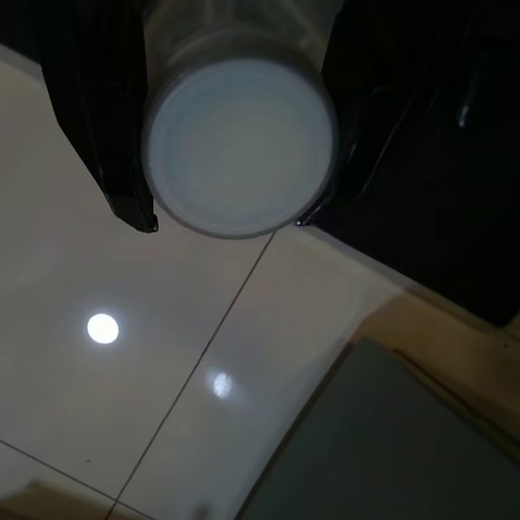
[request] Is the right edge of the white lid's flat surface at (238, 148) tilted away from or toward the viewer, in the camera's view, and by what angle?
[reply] 7° away from the viewer
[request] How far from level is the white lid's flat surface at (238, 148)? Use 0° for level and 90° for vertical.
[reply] 28°
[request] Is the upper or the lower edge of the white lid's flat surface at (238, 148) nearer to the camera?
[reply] the upper edge
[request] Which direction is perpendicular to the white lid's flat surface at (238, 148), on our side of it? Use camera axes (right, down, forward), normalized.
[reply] [0.13, 0.62, -0.77]
